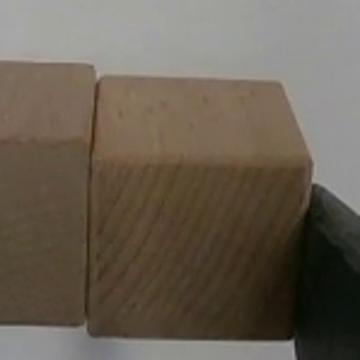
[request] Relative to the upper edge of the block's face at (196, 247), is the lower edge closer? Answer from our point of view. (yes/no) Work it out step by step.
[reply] Normal (right, down, forward): (0.04, 0.44, -0.90)
Result: No
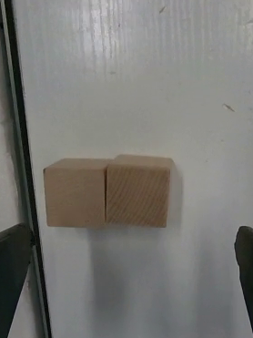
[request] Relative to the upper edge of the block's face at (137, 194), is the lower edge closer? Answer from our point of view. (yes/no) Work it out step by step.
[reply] Normal (right, down, forward): (-0.20, 0.17, -0.96)
Result: No
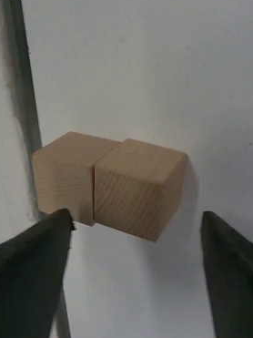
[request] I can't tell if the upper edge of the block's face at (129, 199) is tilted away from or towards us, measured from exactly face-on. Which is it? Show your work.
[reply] Normal (right, down, forward): (-0.47, 0.39, -0.79)
Result: Towards
